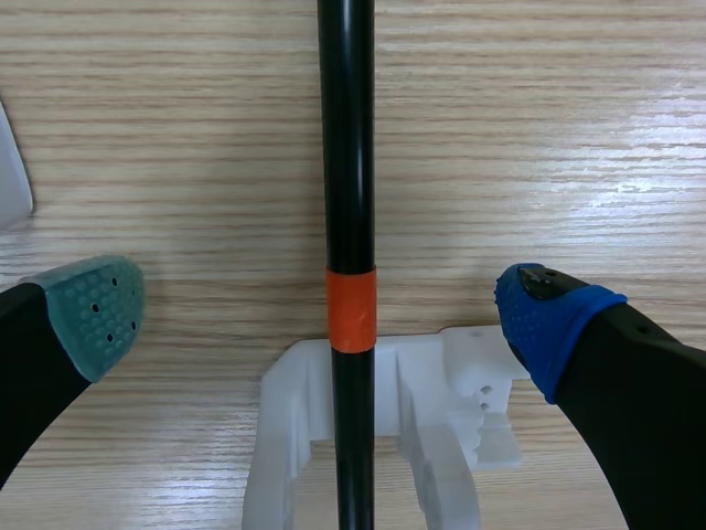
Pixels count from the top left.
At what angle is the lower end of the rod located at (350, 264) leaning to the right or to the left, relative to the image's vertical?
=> 1° right
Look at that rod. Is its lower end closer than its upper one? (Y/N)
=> N
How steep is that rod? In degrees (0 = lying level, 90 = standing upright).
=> 6°
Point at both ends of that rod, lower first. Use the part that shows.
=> (356, 529) and (345, 0)
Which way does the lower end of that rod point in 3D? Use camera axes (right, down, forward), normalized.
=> (0.02, 0.93, 0.36)
